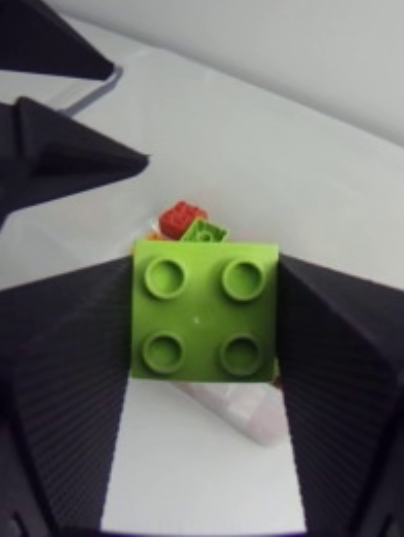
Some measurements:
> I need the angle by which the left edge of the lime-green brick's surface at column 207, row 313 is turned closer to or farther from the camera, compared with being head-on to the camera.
farther by 2°
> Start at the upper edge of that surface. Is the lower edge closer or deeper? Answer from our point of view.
deeper
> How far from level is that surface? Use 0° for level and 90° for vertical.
37°
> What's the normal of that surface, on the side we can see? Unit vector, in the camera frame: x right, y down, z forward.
[-0.04, 0.09, -1.00]
